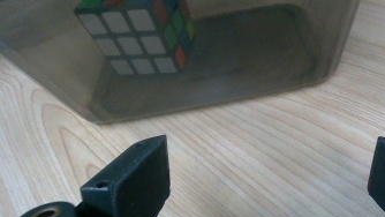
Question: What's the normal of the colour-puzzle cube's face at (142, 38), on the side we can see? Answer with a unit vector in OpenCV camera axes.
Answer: [0.01, 0.77, -0.64]

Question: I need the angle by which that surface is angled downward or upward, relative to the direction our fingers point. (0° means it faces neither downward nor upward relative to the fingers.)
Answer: down by 40 deg

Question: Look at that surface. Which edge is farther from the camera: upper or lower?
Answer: lower

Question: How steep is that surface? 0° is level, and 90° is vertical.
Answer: 87 deg

